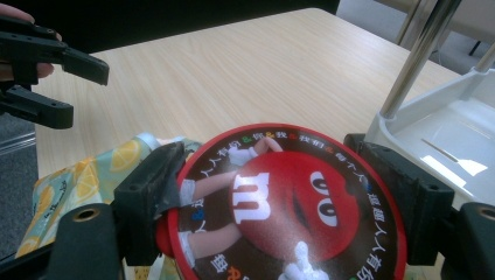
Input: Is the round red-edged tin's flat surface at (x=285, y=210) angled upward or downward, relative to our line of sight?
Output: Up.
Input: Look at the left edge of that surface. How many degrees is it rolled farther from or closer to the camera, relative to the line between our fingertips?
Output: 4° closer.
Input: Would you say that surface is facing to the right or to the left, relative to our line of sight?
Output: Right.
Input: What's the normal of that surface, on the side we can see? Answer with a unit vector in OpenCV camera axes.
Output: [0.08, -0.64, -0.77]
